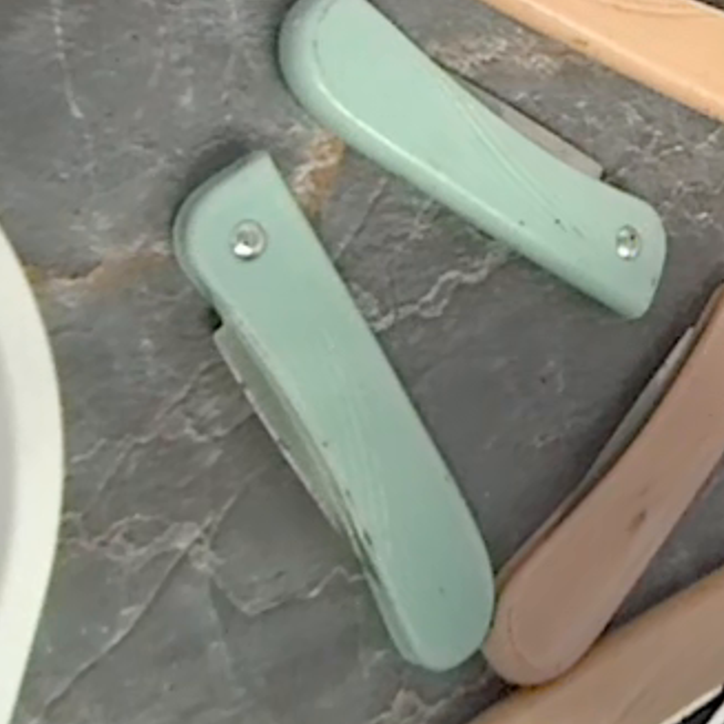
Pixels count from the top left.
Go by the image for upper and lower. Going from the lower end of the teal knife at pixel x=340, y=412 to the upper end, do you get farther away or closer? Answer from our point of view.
Closer.
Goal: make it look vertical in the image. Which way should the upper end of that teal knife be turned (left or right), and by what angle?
Turn it right by 28 degrees.
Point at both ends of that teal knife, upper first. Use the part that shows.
x=213, y=175 and x=471, y=658
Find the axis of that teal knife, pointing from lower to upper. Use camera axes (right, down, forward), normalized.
(-0.47, -0.81, -0.34)
